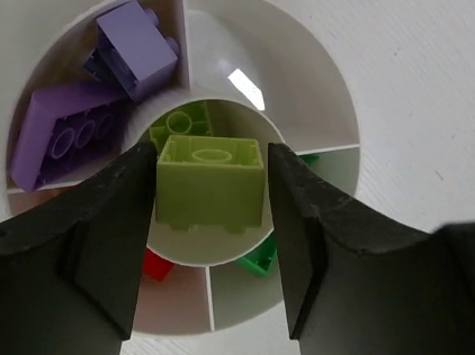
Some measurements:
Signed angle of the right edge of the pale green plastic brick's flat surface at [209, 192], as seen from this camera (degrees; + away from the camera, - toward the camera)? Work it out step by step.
Normal (right, down, forward): [0.00, 0.40, -0.92]
Result: -3

